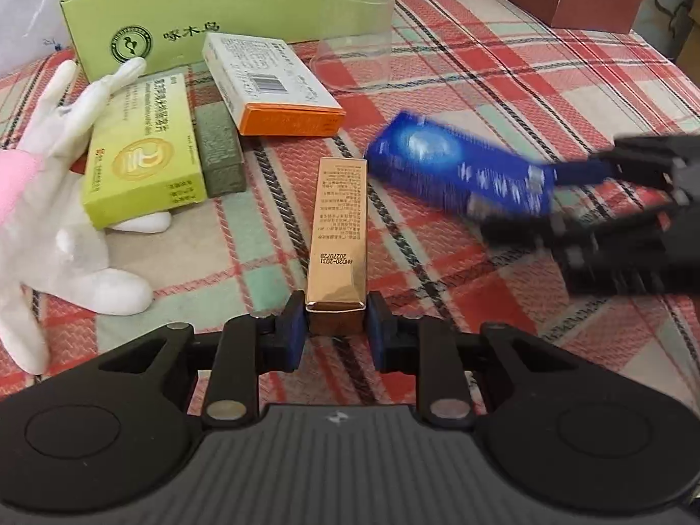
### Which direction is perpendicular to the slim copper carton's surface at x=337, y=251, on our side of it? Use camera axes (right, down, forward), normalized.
(0.03, -0.50, -0.86)

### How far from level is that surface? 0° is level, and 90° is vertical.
4°

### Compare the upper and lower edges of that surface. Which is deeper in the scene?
upper

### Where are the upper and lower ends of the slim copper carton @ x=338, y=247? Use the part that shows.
x=340, y=158 and x=335, y=335

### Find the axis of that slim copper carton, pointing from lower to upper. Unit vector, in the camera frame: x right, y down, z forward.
(0.01, -0.87, 0.50)

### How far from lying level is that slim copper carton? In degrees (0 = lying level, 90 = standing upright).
0°

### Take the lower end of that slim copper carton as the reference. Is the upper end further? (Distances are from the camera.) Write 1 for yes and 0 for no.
1

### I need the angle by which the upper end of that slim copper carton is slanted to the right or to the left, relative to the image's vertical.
2° right

